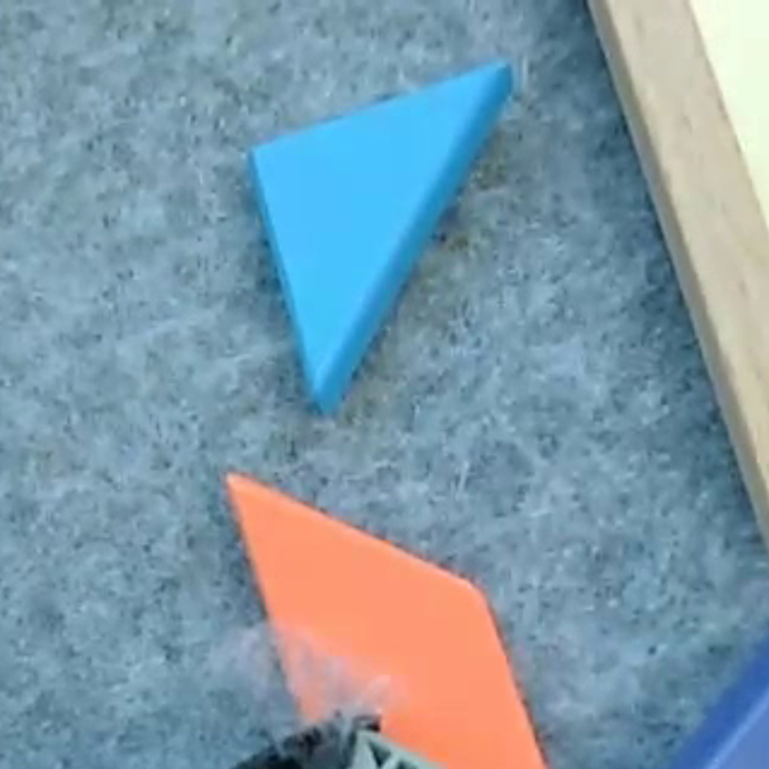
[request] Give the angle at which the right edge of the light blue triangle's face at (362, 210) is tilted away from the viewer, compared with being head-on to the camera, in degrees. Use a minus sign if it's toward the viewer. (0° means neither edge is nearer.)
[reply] -10
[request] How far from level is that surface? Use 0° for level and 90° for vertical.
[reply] 1°
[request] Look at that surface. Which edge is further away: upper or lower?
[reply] Upper
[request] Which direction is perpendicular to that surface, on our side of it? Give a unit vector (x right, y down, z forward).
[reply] (-0.15, -0.24, -0.96)
